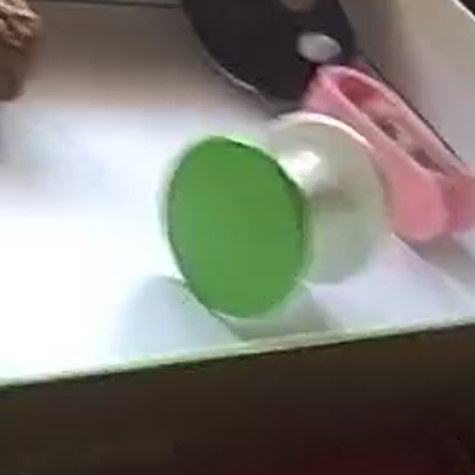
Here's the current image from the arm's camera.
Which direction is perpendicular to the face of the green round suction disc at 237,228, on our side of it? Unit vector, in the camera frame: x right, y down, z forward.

[-0.46, 0.22, -0.86]

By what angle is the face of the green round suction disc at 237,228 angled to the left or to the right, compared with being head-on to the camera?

28 deg to the left

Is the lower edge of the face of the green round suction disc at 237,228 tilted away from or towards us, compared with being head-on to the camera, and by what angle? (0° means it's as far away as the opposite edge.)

14 deg away from us

